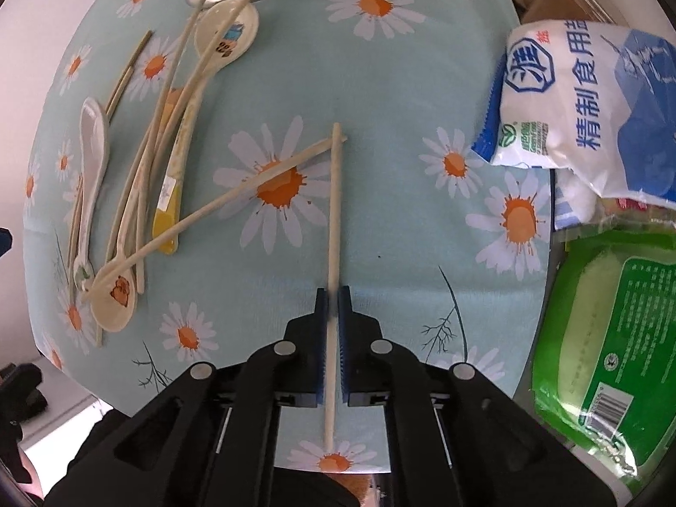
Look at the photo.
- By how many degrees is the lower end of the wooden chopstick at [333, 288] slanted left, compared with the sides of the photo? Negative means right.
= 2
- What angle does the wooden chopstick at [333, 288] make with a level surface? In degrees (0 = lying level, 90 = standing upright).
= 2°.
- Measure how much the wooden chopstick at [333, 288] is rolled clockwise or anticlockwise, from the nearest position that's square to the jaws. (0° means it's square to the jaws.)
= Clockwise by 1°.
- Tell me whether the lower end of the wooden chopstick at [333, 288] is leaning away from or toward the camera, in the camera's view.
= Away.
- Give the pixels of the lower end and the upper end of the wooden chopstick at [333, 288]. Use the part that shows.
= [328, 452] and [337, 122]
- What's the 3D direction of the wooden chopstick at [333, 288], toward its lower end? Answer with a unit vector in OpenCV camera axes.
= [-0.03, 0.99, 0.13]
